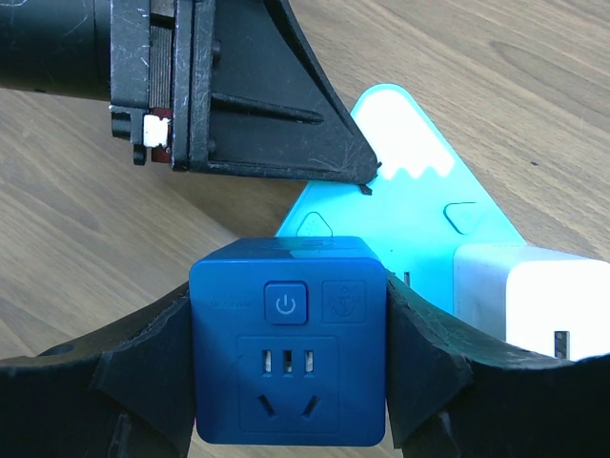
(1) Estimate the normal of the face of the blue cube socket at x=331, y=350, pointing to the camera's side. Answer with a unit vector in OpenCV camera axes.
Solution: x=-0.04, y=-0.03, z=-1.00
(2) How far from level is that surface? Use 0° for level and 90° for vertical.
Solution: 6°
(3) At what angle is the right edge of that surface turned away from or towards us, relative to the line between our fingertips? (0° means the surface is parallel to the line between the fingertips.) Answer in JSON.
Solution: {"direction": "towards", "degrees": 2}
